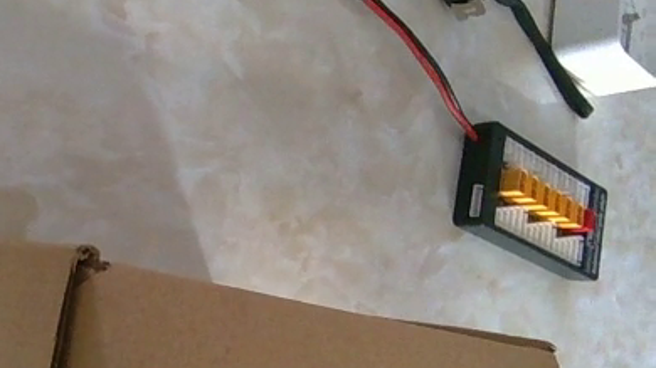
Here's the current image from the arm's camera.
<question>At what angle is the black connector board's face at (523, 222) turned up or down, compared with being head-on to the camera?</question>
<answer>0 deg</answer>
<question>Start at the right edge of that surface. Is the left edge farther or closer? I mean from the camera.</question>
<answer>closer</answer>
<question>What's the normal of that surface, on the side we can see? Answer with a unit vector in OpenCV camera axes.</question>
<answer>(0.73, -0.04, -0.68)</answer>
